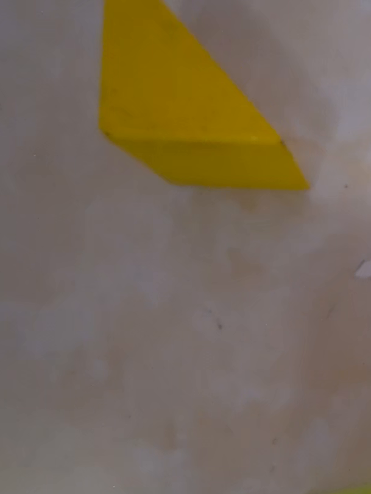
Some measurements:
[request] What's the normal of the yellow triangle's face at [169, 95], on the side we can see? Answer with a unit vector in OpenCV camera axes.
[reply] [-0.44, -0.21, -0.87]
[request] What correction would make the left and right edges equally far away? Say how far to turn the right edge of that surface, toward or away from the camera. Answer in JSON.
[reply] {"turn": "away", "degrees": 28}
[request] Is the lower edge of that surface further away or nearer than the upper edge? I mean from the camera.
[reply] Nearer
